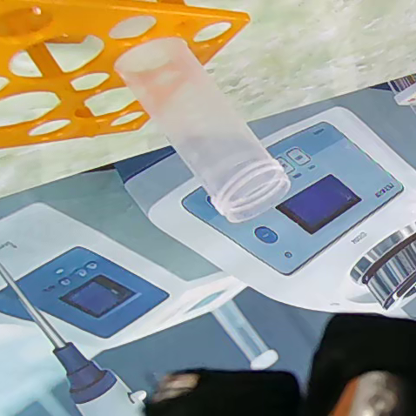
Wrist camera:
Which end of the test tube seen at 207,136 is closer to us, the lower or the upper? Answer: The lower end
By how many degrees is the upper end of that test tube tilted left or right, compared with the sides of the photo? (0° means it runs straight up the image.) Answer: Left by 37°
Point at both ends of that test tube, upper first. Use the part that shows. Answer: 138,45 and 264,211
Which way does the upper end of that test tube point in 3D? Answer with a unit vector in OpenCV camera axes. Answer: [-0.53, -0.77, 0.34]
